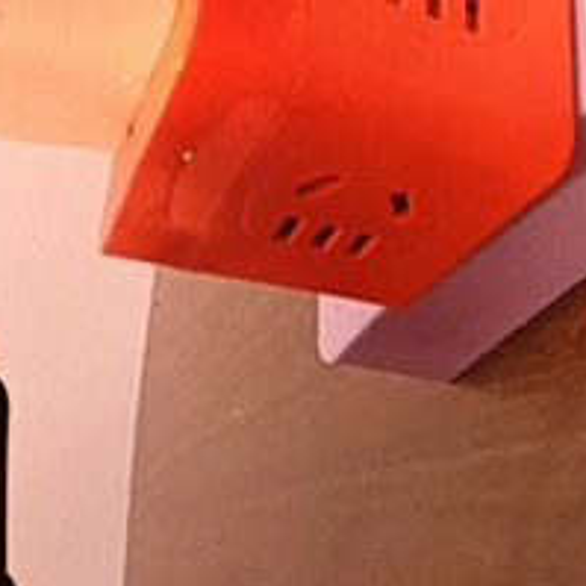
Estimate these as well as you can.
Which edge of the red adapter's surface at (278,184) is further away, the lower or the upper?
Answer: the lower edge
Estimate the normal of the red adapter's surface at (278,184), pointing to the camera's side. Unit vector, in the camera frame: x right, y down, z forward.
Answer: [-0.05, 0.88, -0.46]
